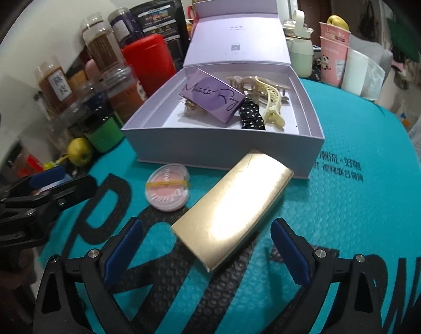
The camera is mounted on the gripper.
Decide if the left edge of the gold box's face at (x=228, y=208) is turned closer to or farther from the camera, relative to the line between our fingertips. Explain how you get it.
Normal (right, down, forward): [-0.16, -0.60, -0.78]
Line between the fingertips: [1.00, 0.00, 0.02]
Result: farther
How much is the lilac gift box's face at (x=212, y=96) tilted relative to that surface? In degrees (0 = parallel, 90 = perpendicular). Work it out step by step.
Normal (right, down, forward): [-0.26, 0.06, -0.96]
Other normal: [-0.16, -0.60, -0.78]
Result: 41 degrees
